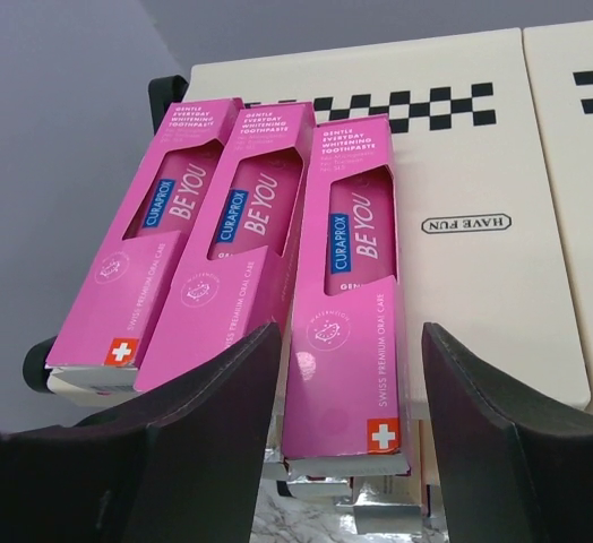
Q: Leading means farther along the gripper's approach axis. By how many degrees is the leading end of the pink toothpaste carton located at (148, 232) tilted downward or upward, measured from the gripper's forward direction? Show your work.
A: Ends: upper (216, 86); lower (77, 388)
Axis, lower to upper (right, down, forward): x=0.15, y=-0.80, z=0.58
Fingers: x=0.10, y=-0.76, z=0.64
Result: Upward by 4°
